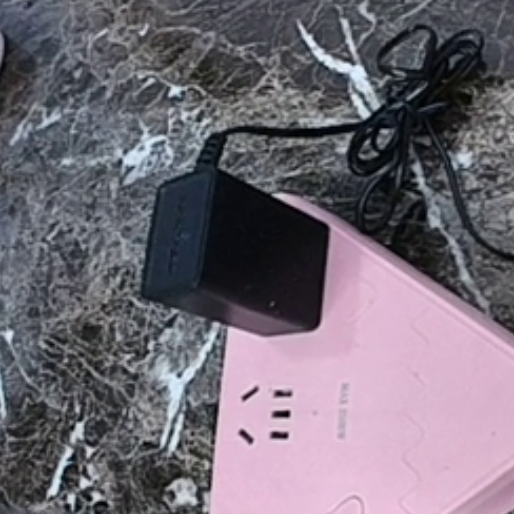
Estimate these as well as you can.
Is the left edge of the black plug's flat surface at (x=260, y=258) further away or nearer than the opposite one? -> nearer
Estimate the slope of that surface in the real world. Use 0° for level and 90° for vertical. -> 80 degrees
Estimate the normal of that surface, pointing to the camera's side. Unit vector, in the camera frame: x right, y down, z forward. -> x=0.71, y=-0.09, z=-0.70
